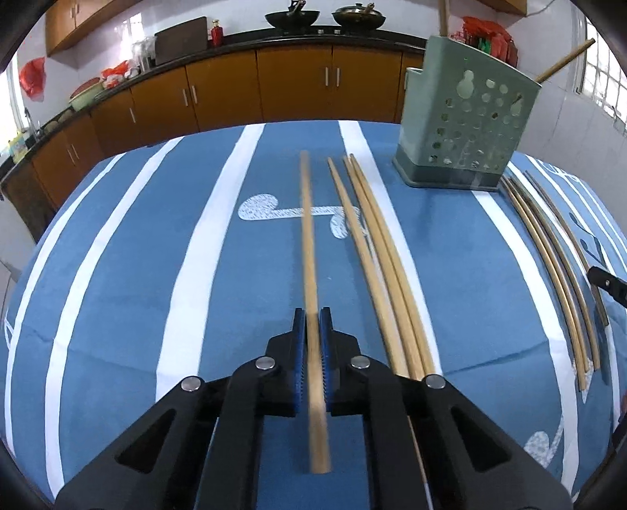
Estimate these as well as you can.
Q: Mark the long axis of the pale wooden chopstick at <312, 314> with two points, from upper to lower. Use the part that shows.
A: <304, 151> and <320, 474>
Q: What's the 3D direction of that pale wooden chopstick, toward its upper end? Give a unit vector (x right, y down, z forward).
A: (-0.05, -0.76, 0.65)
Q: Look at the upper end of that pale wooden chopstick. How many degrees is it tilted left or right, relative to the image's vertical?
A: 3 deg left.
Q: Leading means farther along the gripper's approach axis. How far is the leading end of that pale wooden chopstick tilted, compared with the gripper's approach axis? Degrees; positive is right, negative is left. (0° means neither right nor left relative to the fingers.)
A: -3
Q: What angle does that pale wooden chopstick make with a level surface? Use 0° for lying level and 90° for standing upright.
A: 2 deg.
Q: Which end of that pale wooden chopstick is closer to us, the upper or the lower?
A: Lower.
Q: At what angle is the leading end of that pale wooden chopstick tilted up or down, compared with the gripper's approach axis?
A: 34 deg up.
